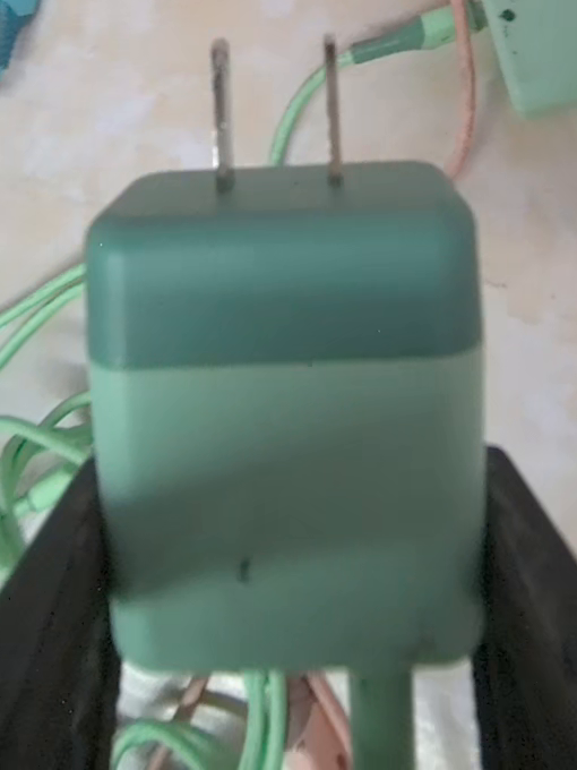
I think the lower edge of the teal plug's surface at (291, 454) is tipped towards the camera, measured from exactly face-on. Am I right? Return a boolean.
False
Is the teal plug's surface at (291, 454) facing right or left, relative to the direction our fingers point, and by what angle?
Left by 3 degrees
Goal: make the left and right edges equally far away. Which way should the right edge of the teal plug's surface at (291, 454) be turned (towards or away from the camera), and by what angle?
Turn it away from the camera by 3 degrees
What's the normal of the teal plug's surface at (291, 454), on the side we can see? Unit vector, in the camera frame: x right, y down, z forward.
x=-0.05, y=0.46, z=-0.89
